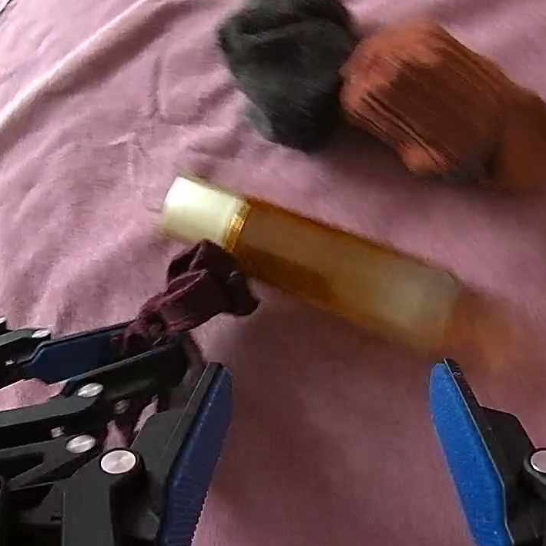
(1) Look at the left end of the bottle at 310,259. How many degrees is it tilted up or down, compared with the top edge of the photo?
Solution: 24 degrees up
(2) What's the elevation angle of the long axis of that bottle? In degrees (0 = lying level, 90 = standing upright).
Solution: 0 degrees
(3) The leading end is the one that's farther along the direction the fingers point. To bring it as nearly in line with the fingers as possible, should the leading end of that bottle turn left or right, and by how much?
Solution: Turn it 63 degrees right
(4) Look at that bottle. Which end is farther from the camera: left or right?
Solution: Left
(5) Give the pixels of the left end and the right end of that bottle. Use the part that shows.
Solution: 167,194 and 454,324
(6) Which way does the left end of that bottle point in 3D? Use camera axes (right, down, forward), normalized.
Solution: (-0.81, -0.39, 0.44)
